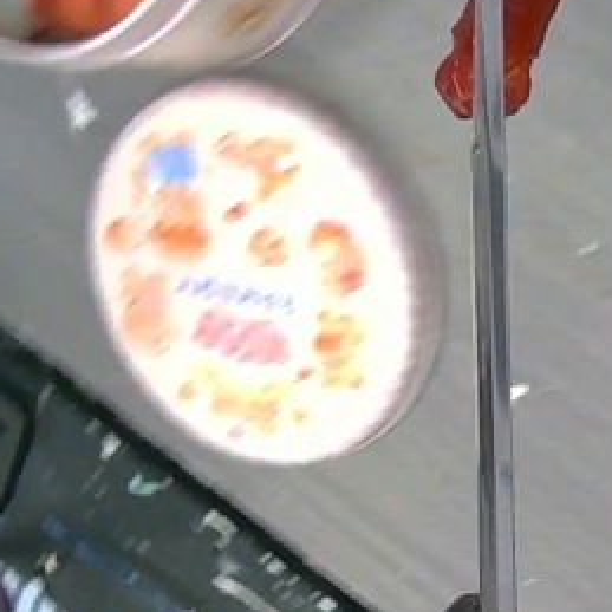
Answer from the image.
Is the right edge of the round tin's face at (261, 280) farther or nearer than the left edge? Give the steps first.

Normal (right, down, forward): x=-0.54, y=0.19, z=-0.82
Result: Nearer

